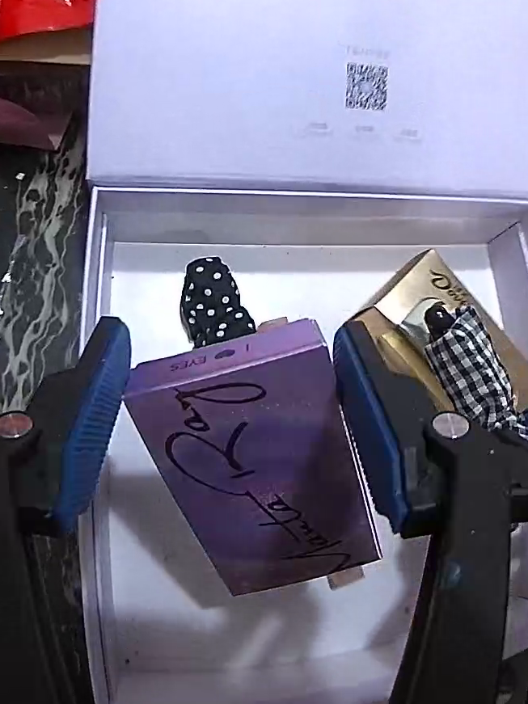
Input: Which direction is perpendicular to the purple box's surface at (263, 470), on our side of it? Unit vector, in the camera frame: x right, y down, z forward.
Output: (0.09, 0.44, -0.89)
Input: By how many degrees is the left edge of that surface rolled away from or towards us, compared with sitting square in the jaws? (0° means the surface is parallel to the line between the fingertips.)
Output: 0°
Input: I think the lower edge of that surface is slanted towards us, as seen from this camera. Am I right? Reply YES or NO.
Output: NO
